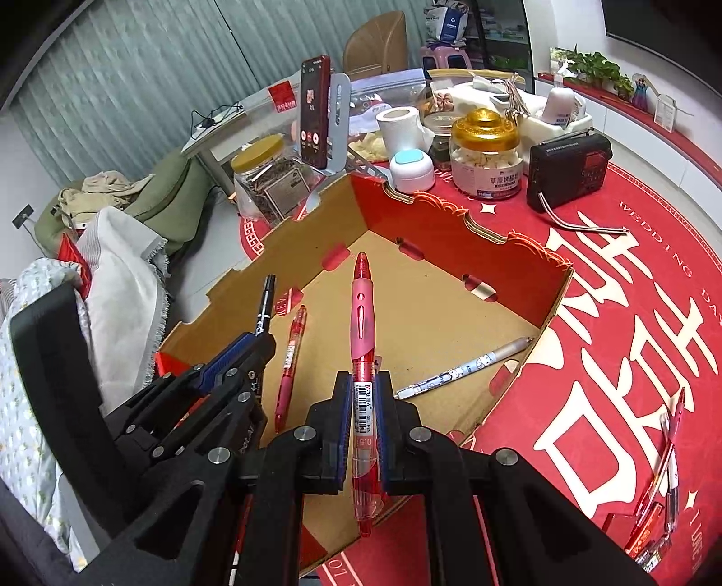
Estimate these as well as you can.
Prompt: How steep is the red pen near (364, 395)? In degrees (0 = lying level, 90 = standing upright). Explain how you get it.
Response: Ends: lower (368, 536); upper (361, 252)
Axis, upper to lower (right, down, forward): x=0.02, y=0.91, z=-0.42
Up: x=-0.28, y=-0.56, z=-0.78
Result: 11 degrees

